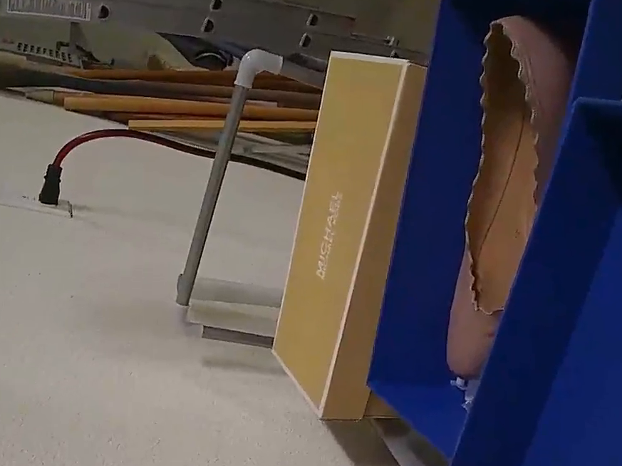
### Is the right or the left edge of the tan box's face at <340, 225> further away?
left

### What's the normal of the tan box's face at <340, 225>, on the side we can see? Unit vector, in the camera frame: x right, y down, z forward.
[-0.92, -0.13, -0.38]

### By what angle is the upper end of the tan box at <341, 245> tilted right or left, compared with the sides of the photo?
11° right

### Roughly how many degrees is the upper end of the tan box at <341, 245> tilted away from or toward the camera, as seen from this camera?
8° toward

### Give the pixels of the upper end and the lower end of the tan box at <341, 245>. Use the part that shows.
<378, 56> and <309, 416>

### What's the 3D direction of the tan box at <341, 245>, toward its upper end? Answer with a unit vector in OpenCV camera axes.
[0.17, -0.98, -0.12]

